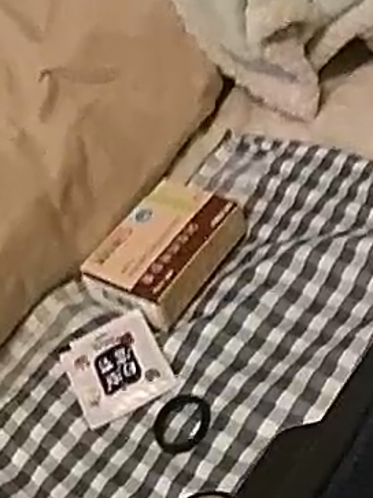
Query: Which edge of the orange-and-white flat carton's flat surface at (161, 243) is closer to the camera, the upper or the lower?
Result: Lower
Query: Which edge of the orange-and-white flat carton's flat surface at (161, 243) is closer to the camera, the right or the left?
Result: Right
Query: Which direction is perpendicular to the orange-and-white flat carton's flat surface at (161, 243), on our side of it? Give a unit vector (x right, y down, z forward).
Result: [-0.23, -0.74, -0.63]
